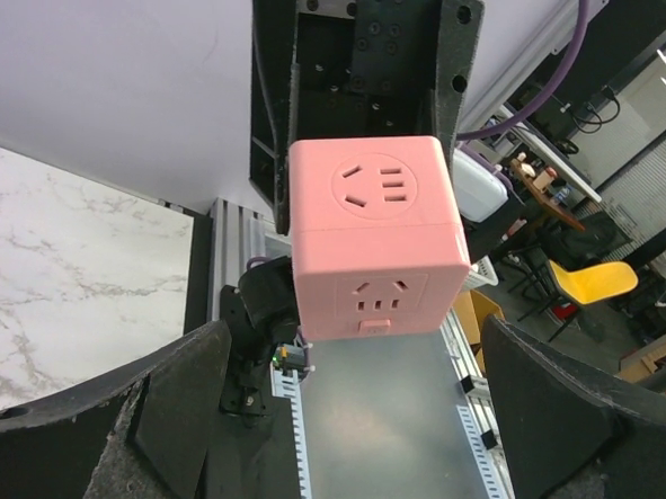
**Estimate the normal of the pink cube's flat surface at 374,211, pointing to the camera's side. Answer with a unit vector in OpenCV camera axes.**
x=-0.01, y=-0.52, z=-0.85

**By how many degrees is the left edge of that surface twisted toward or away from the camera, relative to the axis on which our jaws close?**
3° toward.

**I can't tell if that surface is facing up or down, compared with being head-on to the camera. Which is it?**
Up.

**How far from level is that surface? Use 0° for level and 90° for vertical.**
39°.

